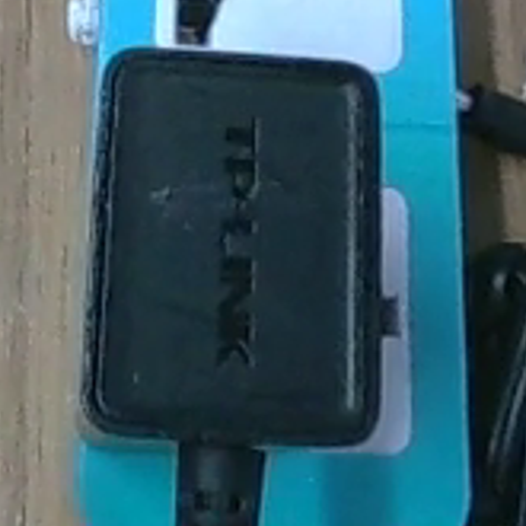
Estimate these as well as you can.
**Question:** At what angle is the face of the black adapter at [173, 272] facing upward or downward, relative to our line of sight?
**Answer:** 9 degrees up.

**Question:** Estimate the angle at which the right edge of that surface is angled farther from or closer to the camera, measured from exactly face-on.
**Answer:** 6 degrees farther.

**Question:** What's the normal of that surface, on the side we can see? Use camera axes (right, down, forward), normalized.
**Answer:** x=0.17, y=-0.16, z=-0.97

